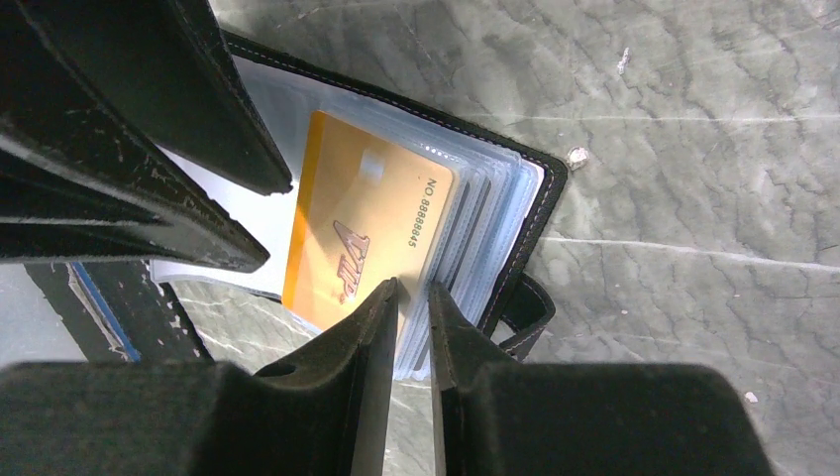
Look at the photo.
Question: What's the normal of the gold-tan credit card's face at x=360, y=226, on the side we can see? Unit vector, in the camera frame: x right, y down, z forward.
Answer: (-0.42, 0.32, -0.85)

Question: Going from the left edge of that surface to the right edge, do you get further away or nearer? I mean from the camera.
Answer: Nearer

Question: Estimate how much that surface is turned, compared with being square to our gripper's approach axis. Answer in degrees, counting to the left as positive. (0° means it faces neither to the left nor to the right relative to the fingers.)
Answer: 26

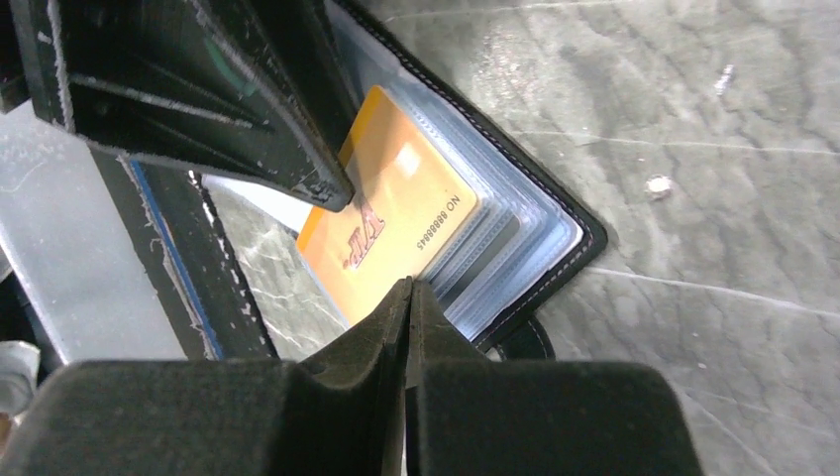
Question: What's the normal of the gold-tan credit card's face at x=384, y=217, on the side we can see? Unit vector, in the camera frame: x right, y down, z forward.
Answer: (-0.55, 0.21, -0.81)

